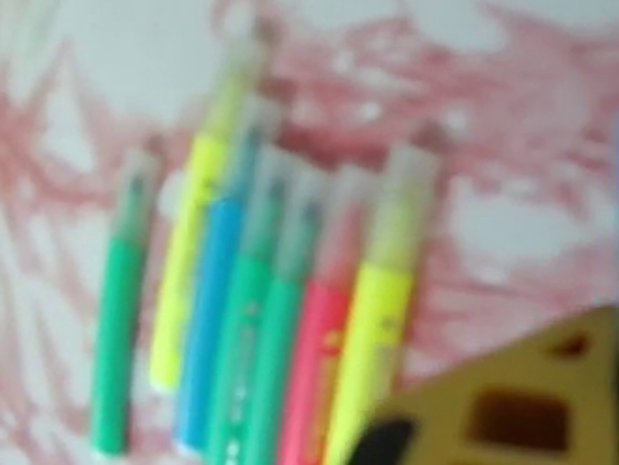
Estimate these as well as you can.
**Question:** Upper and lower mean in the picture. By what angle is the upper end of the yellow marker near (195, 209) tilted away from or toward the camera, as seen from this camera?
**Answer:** 10 degrees toward

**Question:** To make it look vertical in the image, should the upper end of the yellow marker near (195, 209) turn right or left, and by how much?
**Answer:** Turn it 15 degrees left

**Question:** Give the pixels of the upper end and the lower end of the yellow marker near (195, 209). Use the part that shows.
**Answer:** (252, 29) and (158, 389)

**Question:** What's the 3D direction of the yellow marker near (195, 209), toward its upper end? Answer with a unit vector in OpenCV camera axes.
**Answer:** (0.31, -0.94, -0.13)

